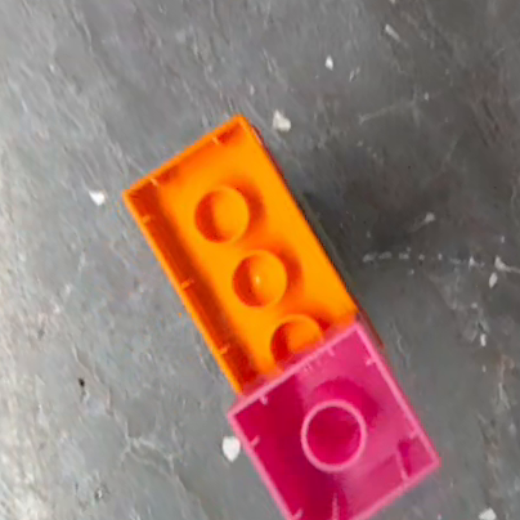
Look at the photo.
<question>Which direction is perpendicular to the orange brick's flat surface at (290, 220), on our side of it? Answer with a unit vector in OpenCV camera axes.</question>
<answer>x=-0.12, y=0.01, z=-0.99</answer>
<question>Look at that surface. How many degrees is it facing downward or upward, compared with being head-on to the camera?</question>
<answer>Up by 2 deg.</answer>
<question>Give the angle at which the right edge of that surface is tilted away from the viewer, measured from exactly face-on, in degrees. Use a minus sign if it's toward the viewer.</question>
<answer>-5</answer>
